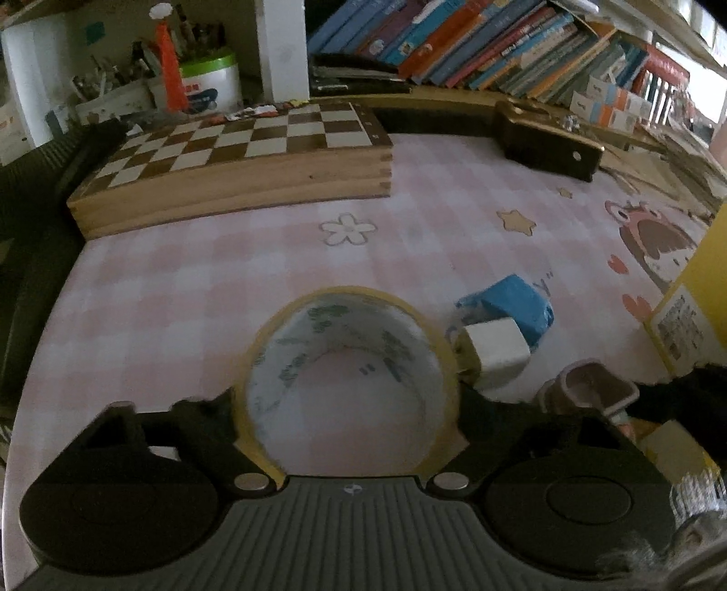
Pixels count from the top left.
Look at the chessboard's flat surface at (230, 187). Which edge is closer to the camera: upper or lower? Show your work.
Normal (right, down, forward): x=0.15, y=0.67, z=-0.72
Result: Upper
